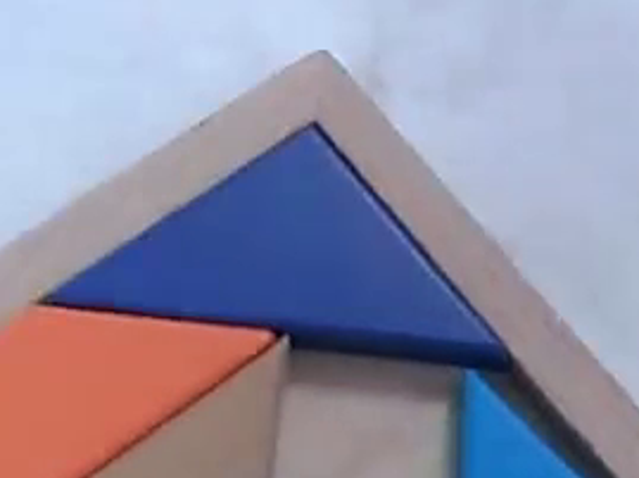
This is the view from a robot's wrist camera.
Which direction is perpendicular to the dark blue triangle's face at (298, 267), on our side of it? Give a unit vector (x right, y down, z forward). [0.02, -0.39, -0.92]
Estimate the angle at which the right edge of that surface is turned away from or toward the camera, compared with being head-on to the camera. 0°
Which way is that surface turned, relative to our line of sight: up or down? up
